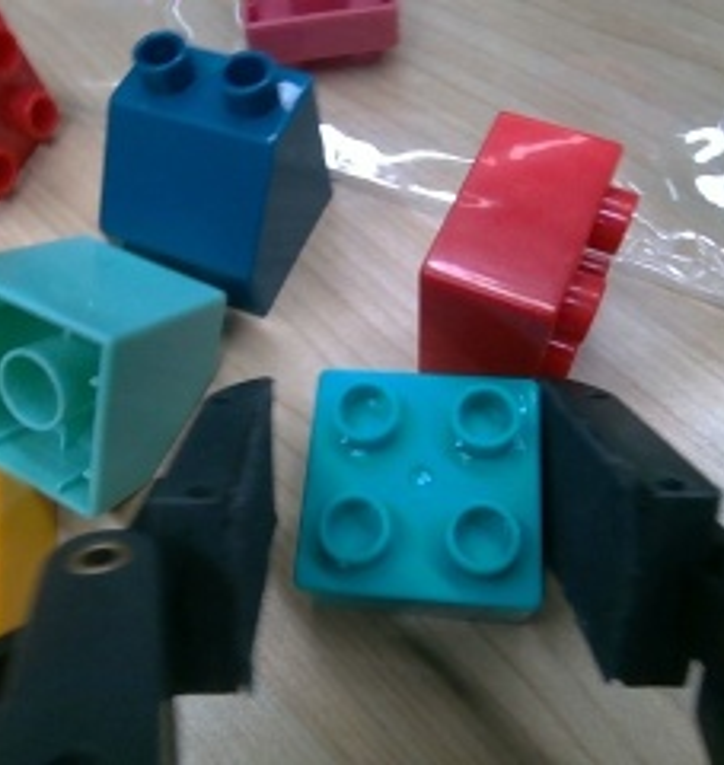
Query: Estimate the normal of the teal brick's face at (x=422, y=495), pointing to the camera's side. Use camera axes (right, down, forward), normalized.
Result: (-0.06, -0.39, -0.92)
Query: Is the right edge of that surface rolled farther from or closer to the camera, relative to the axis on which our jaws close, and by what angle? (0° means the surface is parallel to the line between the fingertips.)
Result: 5° closer to the camera
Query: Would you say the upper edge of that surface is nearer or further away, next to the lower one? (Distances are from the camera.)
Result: further away
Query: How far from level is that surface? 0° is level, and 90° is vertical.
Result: 1°
